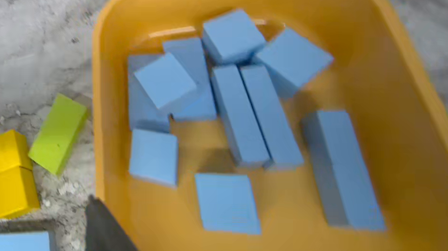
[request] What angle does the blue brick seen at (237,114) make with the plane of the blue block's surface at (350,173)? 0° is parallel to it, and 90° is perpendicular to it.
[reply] 0°
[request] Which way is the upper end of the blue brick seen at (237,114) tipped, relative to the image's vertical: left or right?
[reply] Left
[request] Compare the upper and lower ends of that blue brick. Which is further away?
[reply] The upper end
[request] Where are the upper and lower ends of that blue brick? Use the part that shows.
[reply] (221,65) and (255,167)
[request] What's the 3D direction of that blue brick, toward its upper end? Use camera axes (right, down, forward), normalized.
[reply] [-0.21, -0.95, 0.22]
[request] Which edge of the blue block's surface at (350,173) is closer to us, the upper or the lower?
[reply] The lower edge
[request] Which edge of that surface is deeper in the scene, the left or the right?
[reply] The right edge
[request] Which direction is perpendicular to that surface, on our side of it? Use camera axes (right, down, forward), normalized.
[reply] [0.12, -0.25, -0.96]
